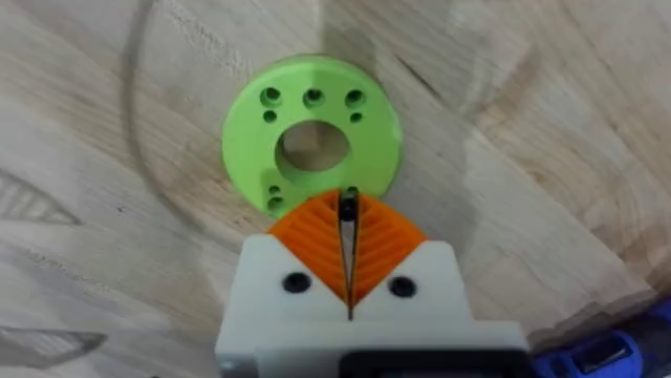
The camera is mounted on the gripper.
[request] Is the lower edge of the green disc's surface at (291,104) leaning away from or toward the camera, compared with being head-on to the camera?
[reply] away
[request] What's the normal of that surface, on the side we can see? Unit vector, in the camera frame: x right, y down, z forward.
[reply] (0.01, 0.51, -0.86)
